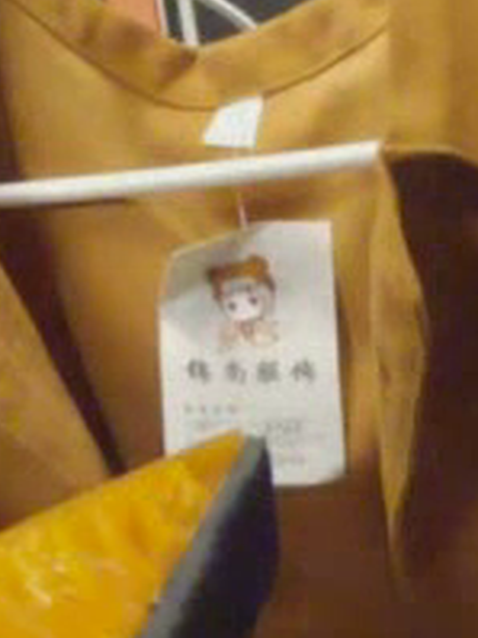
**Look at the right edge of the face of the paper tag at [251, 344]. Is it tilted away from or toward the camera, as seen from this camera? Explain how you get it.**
Normal (right, down, forward): [-0.55, -0.06, -0.84]
Result: Toward

